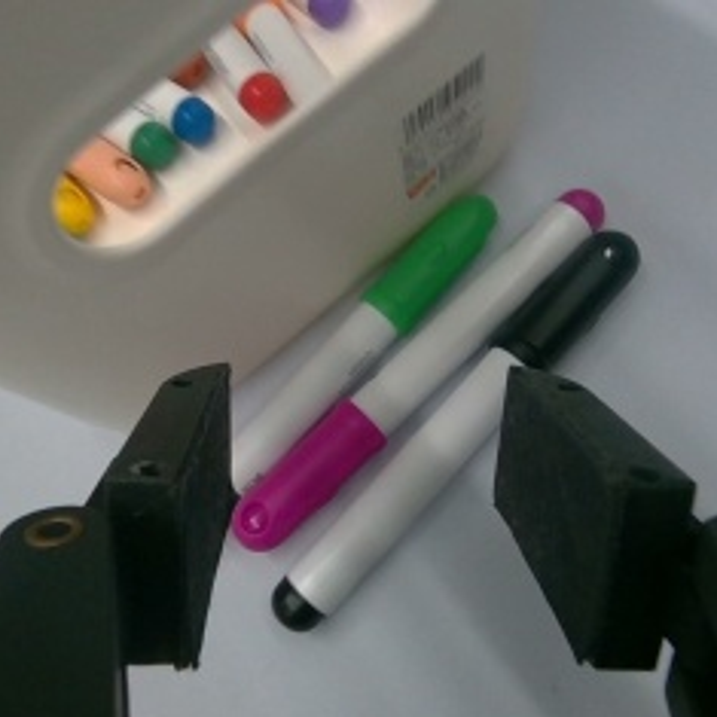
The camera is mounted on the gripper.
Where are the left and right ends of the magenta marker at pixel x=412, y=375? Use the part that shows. x=242, y=541 and x=595, y=195
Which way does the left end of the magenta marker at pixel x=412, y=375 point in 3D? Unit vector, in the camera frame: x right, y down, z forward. x=-0.71, y=0.69, z=-0.17
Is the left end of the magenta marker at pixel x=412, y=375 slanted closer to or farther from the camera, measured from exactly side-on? closer
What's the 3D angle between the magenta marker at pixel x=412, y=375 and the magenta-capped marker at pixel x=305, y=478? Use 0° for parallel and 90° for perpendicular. 0°
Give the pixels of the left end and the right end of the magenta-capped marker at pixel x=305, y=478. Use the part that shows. x=241, y=540 and x=367, y=418
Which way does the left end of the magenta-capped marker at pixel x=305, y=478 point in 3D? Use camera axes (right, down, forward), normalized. x=-0.71, y=0.68, z=-0.17
